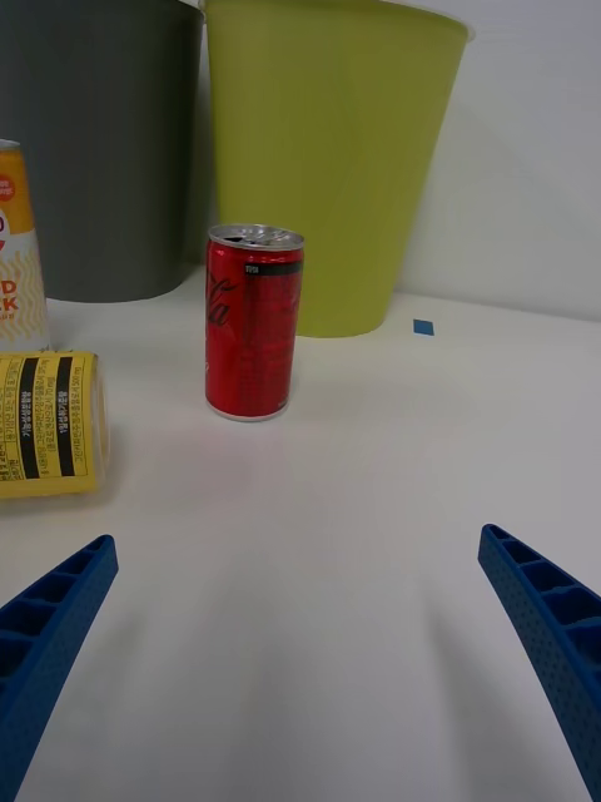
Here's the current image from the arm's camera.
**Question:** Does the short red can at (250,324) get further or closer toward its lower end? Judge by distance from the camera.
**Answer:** further

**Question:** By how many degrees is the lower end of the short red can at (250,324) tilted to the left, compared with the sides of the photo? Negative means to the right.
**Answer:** 0

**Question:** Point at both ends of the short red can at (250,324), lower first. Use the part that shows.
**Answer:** (250,419) and (249,225)

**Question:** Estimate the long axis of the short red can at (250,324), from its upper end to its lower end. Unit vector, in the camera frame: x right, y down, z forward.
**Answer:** [-0.05, 0.84, 0.54]

